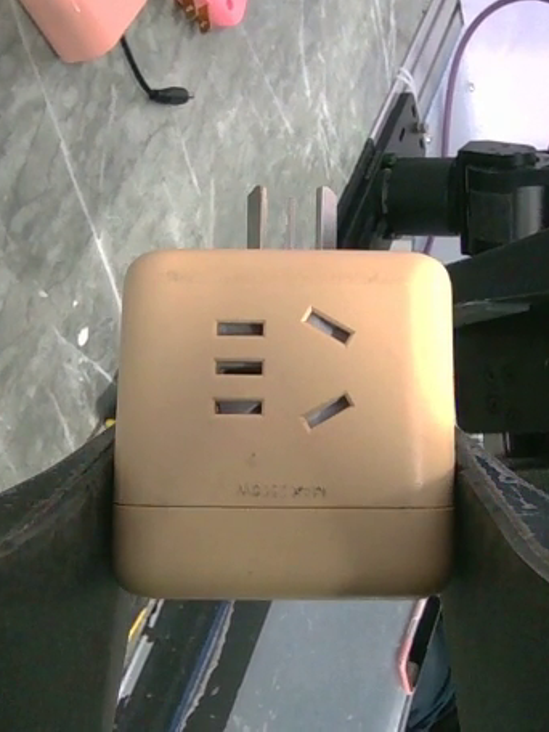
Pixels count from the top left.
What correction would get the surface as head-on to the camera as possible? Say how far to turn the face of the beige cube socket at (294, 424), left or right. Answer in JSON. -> {"turn": "right", "degrees": 2}
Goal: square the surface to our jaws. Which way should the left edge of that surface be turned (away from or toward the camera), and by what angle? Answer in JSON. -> {"turn": "away", "degrees": 1}
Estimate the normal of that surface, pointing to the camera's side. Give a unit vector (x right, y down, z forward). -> [-0.06, -0.05, -1.00]
